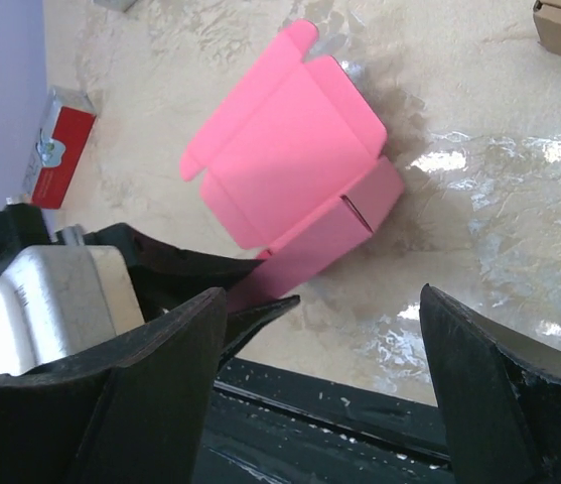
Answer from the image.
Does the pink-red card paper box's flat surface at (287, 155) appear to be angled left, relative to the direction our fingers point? yes
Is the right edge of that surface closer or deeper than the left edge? closer
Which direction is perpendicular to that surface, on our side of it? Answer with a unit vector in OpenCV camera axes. x=-0.53, y=0.26, z=-0.81
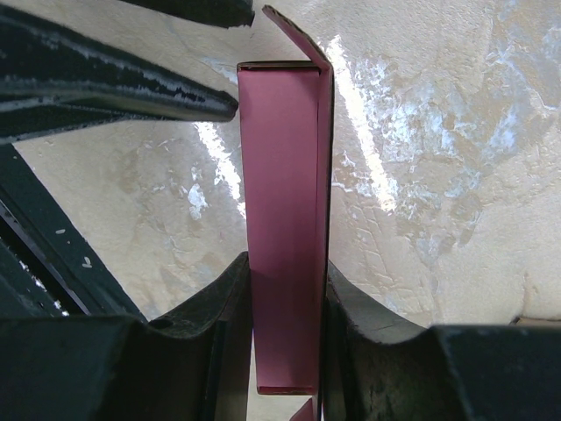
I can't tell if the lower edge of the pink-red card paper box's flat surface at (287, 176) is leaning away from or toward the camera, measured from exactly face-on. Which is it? away from the camera
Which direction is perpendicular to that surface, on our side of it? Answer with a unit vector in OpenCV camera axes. x=-0.08, y=0.36, z=-0.93
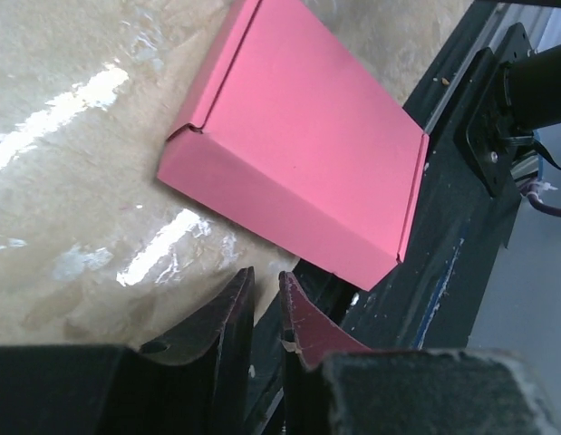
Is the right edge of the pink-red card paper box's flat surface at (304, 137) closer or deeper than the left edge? deeper
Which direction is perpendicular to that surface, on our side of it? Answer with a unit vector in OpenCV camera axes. x=0.60, y=-0.09, z=-0.80
